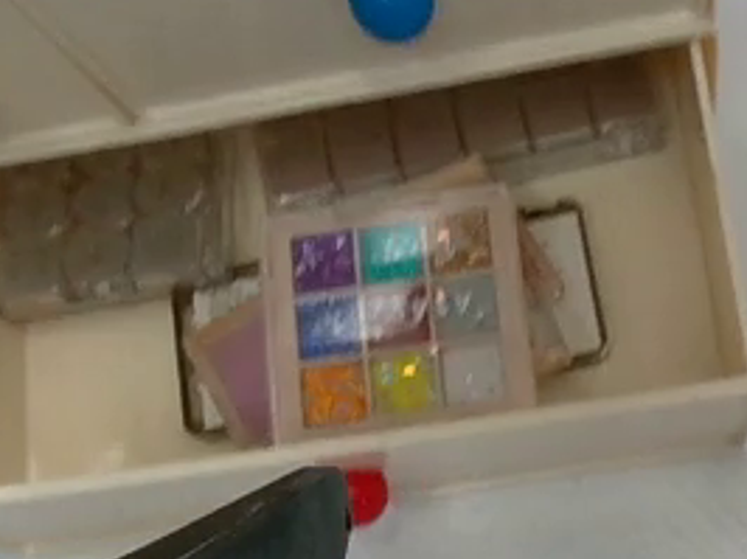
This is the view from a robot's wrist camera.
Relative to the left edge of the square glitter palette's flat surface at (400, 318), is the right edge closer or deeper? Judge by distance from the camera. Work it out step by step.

Normal (right, down, forward): (-0.16, -0.36, -0.92)
Result: closer

